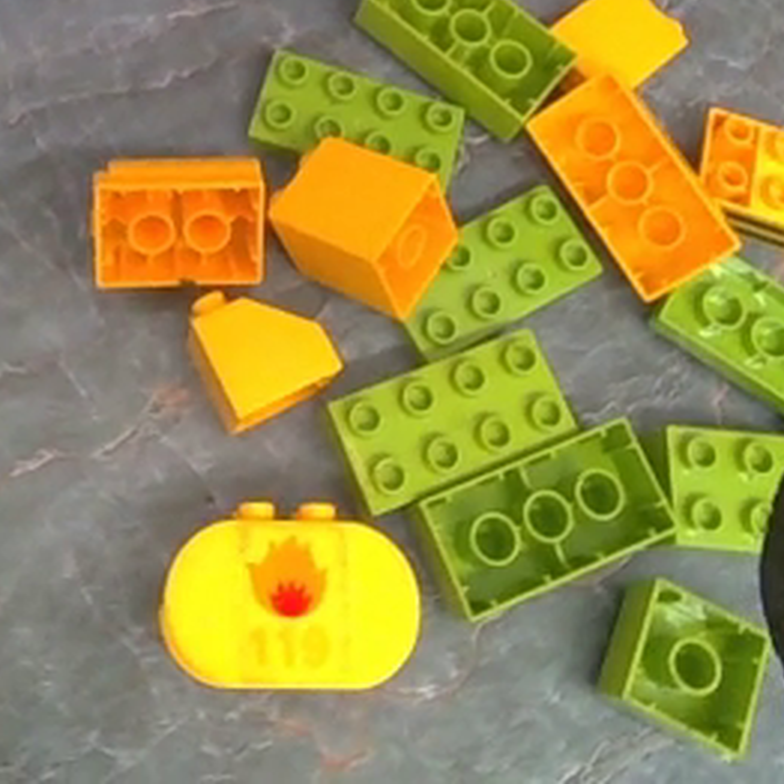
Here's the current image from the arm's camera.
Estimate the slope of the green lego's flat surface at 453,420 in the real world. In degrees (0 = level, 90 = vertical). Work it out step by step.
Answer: Normal (right, down, forward): [0.21, -0.21, -0.96]
Up: [0.22, -0.17, -0.96]
Result: 2 deg.
